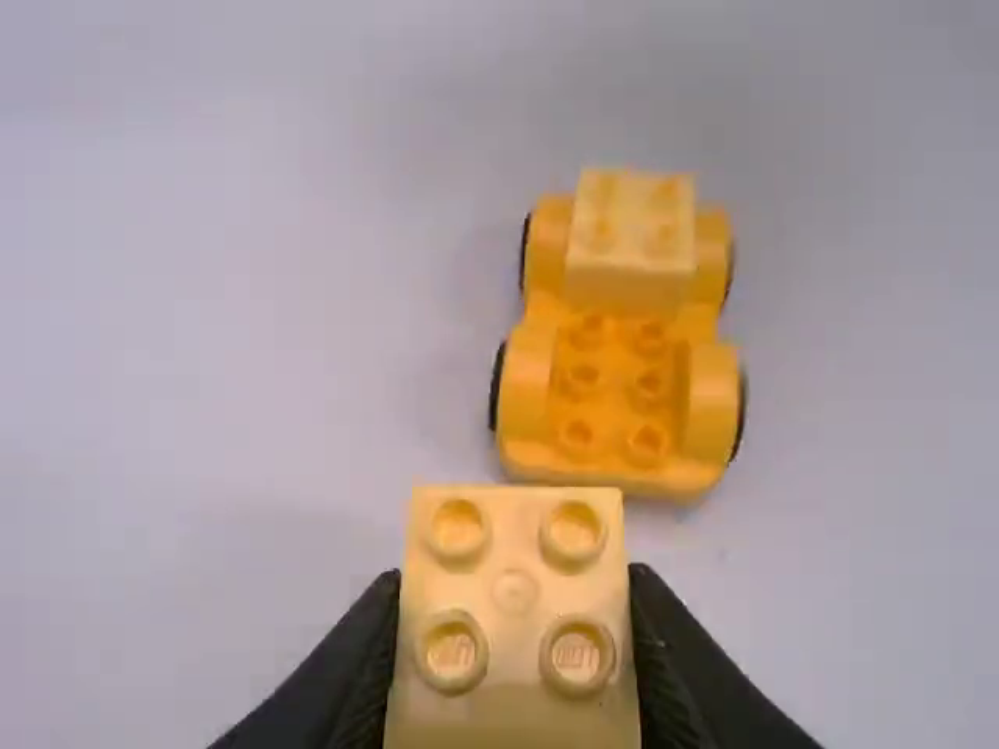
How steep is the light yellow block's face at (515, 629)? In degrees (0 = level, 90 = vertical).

4°.

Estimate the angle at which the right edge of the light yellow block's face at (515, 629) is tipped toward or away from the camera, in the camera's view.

Toward by 2°.

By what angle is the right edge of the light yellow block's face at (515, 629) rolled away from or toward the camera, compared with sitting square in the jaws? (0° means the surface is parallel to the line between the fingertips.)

Toward by 2°.

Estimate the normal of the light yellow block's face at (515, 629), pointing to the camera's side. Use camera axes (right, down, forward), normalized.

(-0.05, -0.48, -0.88)

